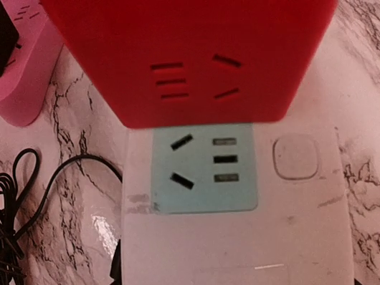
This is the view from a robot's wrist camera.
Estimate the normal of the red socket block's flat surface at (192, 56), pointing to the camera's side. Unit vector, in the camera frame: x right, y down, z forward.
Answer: [0.02, 0.91, -0.41]
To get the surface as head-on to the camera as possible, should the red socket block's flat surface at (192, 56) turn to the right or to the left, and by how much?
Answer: 0 deg
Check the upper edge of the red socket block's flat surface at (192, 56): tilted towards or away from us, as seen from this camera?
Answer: Towards us
